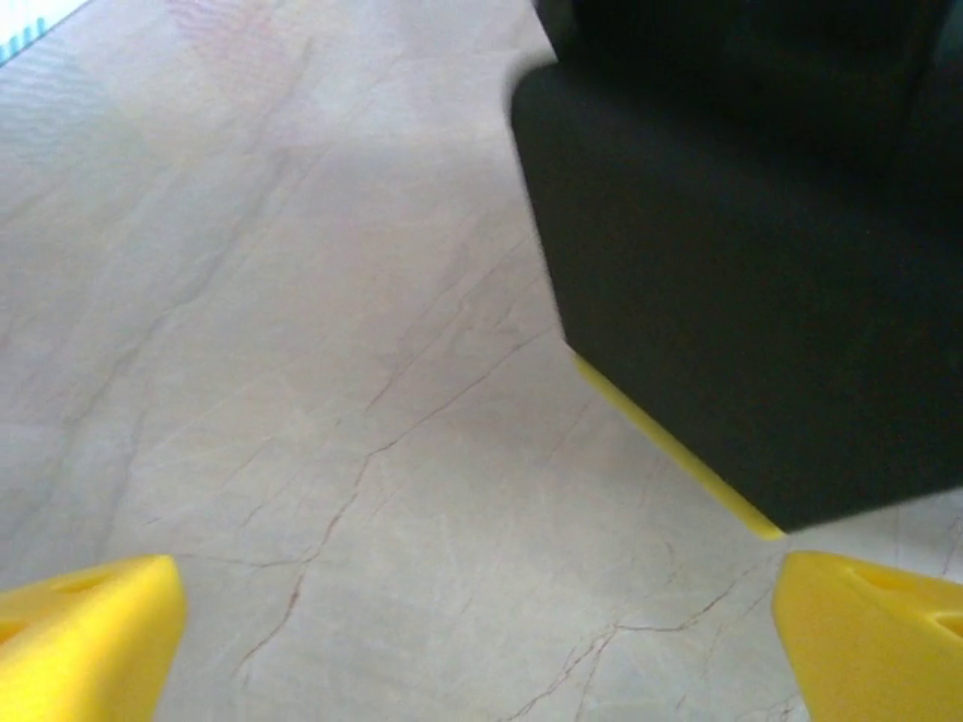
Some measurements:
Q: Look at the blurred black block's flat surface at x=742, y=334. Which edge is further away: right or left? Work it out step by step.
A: Normal (right, down, forward): [-0.81, 0.48, -0.34]
Result: left
